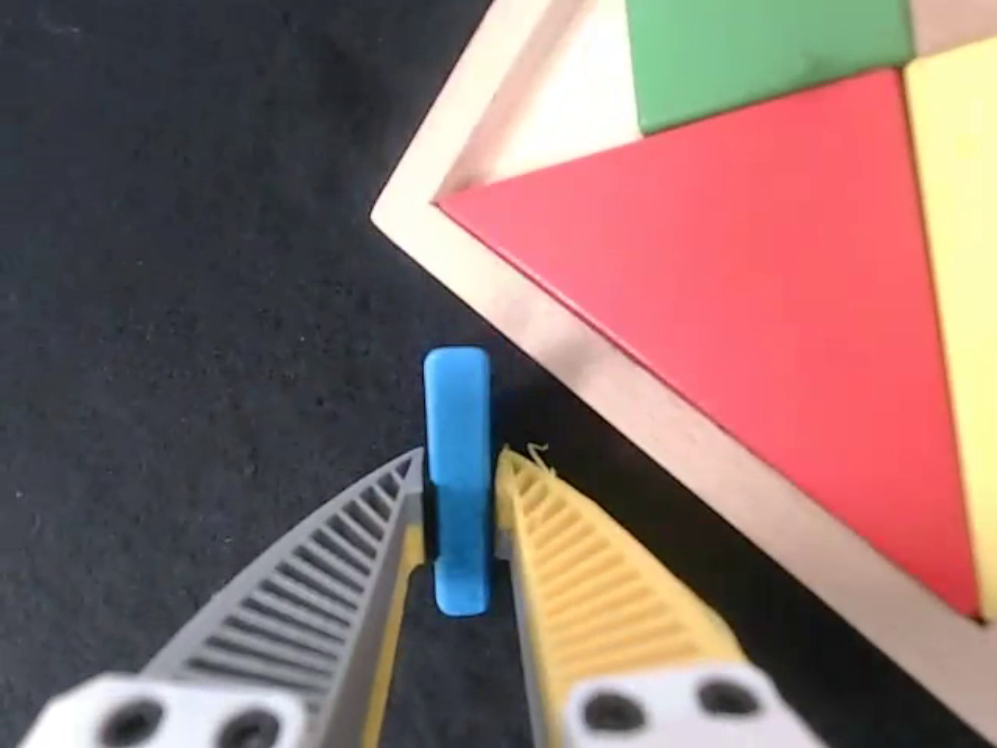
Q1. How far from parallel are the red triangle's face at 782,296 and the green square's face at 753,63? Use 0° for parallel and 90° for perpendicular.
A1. 1°.

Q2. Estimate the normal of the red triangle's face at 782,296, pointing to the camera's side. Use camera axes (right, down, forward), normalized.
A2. [-0.46, -0.04, -0.89]

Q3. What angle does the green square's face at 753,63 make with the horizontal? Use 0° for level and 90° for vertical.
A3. 3°.

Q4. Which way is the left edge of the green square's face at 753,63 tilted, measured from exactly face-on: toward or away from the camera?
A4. Away.

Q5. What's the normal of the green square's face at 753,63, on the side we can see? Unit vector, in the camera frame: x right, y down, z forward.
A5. [-0.44, -0.05, -0.89]

